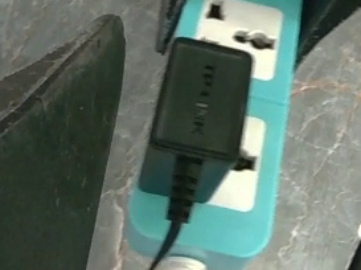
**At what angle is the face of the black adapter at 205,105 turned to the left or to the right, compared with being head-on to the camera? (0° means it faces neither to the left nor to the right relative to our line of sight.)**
8° right

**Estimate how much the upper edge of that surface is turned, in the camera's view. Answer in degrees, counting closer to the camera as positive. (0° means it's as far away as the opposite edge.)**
-16

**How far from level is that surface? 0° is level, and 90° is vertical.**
10°

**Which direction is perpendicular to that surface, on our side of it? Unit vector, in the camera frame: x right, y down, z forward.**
x=0.09, y=-0.23, z=-0.97

